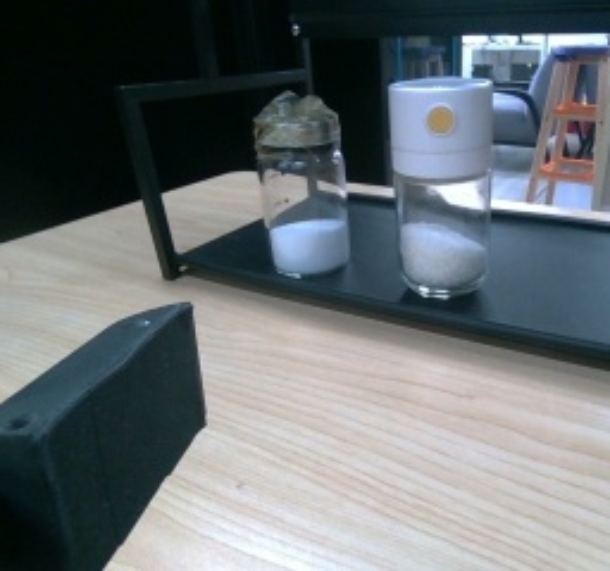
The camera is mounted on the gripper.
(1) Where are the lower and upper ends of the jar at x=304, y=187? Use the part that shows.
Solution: x=314, y=275 and x=294, y=93
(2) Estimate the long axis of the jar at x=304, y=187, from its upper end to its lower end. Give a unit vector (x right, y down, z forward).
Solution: [0.11, 0.91, 0.39]
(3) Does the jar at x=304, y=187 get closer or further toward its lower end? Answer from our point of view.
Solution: further
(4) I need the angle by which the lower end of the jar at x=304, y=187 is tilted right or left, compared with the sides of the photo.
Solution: 6° right
